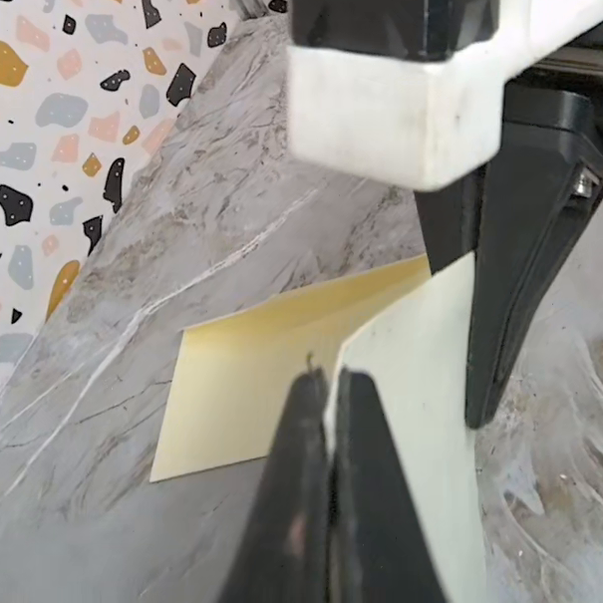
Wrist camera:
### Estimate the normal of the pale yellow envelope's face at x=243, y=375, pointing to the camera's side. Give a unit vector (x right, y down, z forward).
[-0.44, -0.55, -0.71]

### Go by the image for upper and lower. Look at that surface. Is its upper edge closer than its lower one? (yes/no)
no

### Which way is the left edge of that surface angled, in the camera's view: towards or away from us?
away from us

